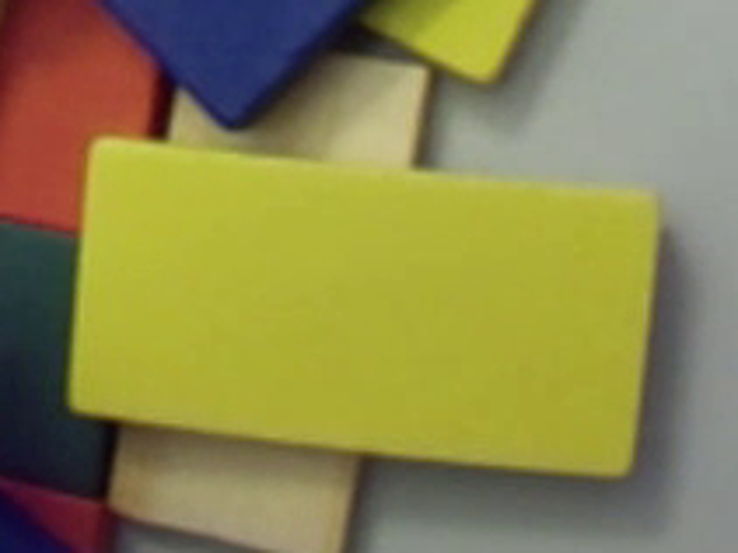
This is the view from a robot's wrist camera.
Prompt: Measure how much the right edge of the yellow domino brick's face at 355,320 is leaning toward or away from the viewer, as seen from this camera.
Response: 6° toward.

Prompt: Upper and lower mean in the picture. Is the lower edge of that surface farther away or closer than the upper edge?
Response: Farther away.

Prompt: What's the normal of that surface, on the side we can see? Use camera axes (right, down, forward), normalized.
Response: (-0.09, 0.11, -0.99)

